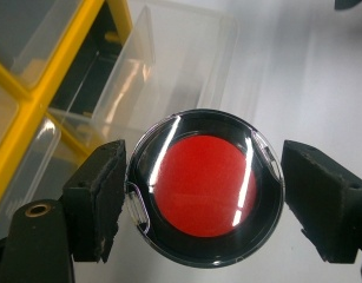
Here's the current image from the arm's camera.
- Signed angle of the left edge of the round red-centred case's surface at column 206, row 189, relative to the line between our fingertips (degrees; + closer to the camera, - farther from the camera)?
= -1
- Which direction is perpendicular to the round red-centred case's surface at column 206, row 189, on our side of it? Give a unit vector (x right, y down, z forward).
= [-0.03, -0.21, -0.98]
